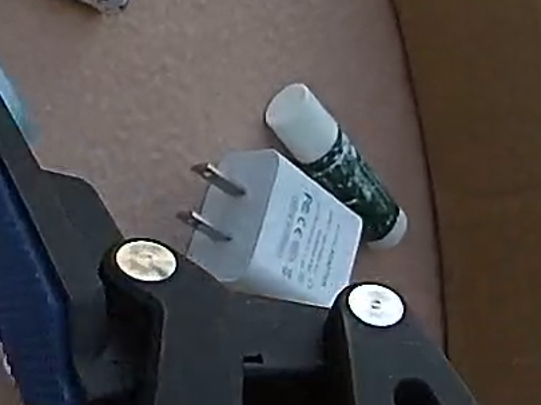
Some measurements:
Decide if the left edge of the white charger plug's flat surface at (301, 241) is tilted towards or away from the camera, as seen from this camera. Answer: towards
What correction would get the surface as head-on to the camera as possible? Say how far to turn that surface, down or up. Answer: 0°
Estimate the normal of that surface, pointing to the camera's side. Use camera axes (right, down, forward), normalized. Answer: x=0.78, y=-0.03, z=-0.62
